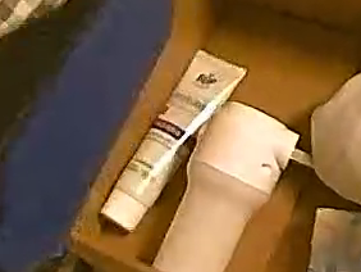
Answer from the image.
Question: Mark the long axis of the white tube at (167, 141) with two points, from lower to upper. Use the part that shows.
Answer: (111, 225) and (224, 56)

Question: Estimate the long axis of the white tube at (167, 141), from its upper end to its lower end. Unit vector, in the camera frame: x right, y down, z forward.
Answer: x=-0.53, y=0.80, z=-0.27

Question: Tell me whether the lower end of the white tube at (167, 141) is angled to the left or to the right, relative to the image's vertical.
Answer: Left

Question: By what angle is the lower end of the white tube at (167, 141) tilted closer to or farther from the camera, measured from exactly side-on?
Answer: Closer by 15 deg

